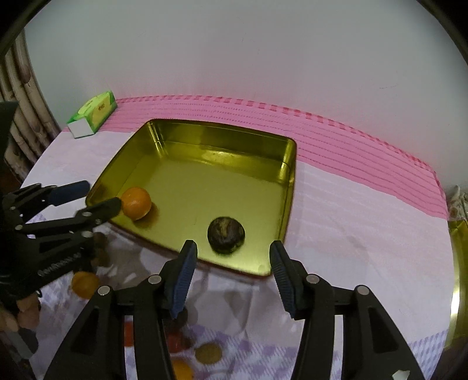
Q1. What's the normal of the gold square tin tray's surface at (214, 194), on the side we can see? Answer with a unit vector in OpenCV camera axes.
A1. [0.00, -0.57, -0.82]

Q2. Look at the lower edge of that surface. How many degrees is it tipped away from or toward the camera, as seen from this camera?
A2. toward by 34 degrees

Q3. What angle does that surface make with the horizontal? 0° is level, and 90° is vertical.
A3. 0 degrees

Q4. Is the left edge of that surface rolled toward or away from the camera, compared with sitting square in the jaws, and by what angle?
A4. away by 1 degree

